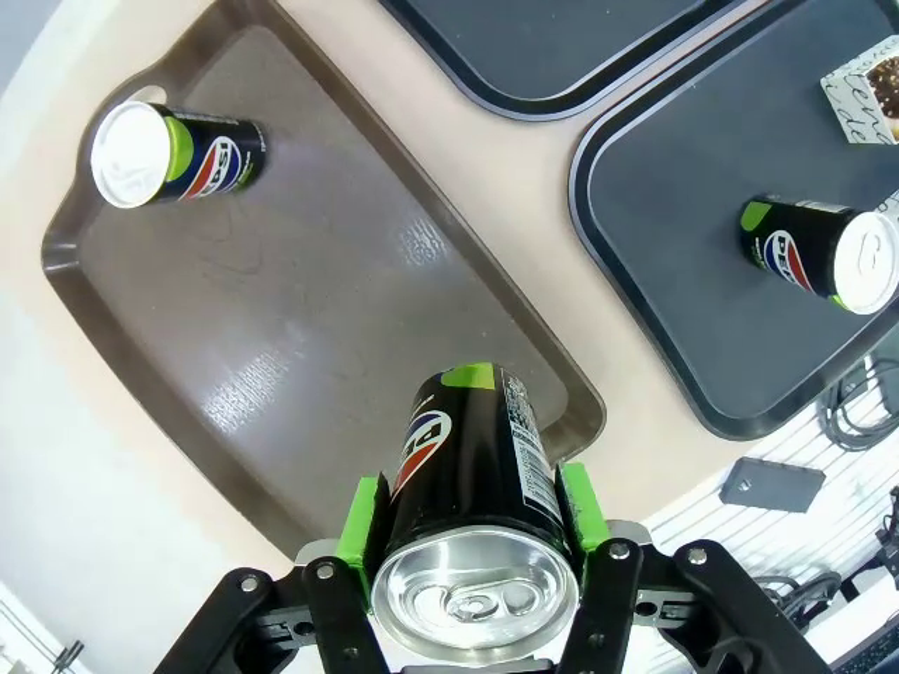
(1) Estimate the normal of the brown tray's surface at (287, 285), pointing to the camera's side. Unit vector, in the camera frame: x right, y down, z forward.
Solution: (-0.08, 0.33, -0.94)
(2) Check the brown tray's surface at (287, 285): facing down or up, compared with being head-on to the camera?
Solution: Down.
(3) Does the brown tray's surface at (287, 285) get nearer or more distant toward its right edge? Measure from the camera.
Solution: Nearer.
